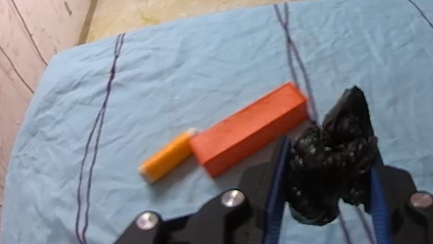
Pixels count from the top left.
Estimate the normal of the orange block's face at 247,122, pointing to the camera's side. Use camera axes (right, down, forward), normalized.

x=-0.23, y=-0.55, z=-0.80

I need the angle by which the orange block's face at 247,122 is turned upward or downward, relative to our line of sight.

33° upward

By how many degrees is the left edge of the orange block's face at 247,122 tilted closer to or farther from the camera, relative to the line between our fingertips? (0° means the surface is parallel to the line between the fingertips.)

3° closer to the camera

